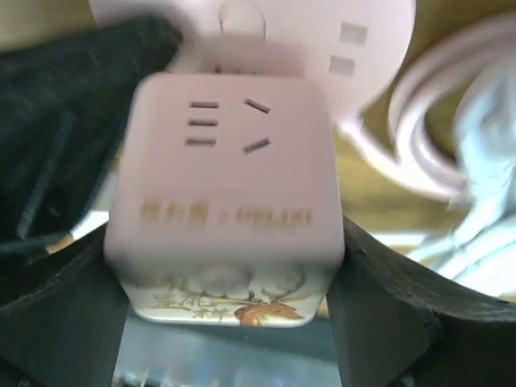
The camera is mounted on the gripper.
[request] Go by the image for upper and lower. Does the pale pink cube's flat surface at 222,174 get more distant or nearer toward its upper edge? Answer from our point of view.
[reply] More distant
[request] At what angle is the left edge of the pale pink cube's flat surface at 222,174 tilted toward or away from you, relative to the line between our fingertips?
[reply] Toward by 3 degrees
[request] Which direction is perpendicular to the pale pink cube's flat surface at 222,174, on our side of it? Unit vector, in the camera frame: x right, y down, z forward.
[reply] [0.06, -0.44, -0.90]
